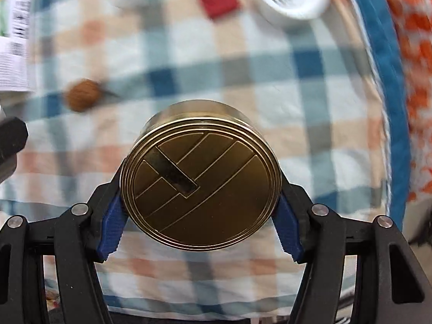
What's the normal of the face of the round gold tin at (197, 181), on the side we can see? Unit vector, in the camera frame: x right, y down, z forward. x=0.04, y=0.35, z=-0.93
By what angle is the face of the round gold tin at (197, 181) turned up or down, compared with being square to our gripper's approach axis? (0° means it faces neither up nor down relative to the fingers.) up by 9 degrees
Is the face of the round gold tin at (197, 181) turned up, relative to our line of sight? no
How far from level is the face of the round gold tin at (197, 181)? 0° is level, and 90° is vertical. 9 degrees
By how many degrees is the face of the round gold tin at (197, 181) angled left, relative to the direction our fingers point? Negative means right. 2
